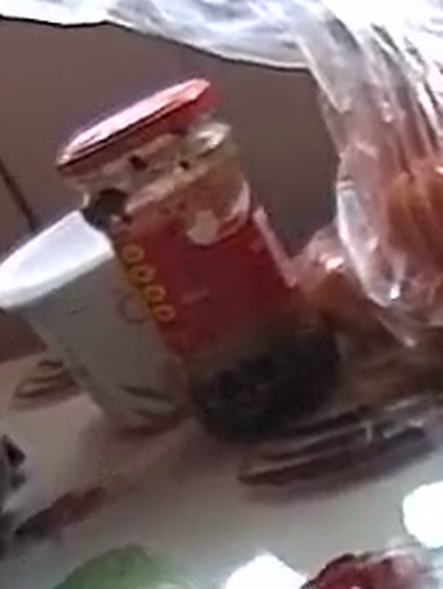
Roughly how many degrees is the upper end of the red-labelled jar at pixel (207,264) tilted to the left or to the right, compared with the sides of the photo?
26° left
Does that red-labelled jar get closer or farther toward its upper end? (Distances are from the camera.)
closer
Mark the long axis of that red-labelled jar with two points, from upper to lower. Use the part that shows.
(131,102) and (286,427)
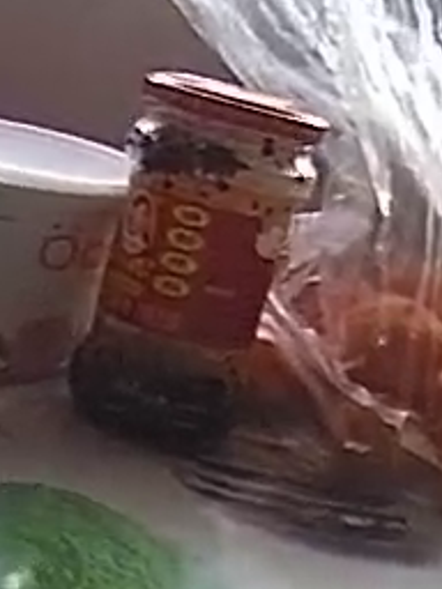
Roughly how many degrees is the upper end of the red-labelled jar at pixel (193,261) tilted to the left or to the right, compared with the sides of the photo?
16° right
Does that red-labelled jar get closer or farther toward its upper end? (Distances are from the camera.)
closer
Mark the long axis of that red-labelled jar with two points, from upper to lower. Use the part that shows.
(243,86) and (142,438)
